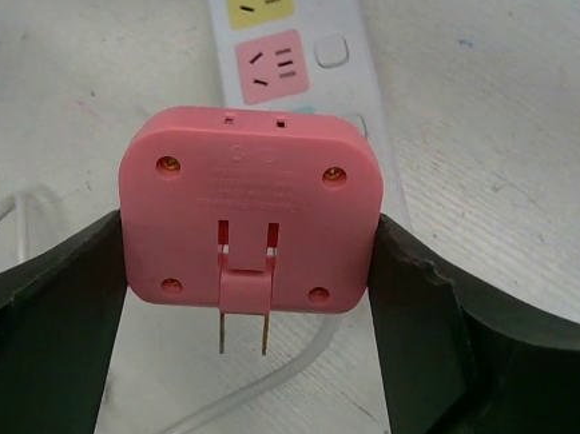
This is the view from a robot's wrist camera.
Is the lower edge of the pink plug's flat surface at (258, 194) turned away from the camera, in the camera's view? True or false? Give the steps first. Normal (right, down, forward): (0.02, 0.52, -0.86)
Result: True.
